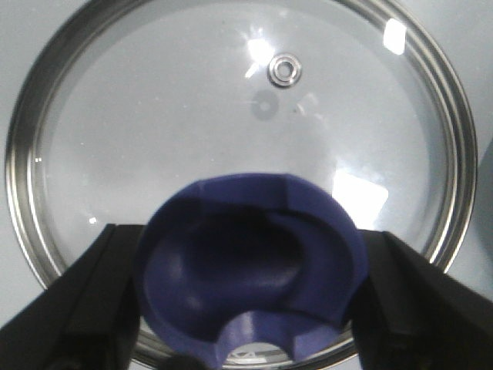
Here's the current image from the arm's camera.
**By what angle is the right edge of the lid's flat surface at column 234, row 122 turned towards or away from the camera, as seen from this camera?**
0 degrees

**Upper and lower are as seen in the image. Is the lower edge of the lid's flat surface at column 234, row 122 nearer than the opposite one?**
No

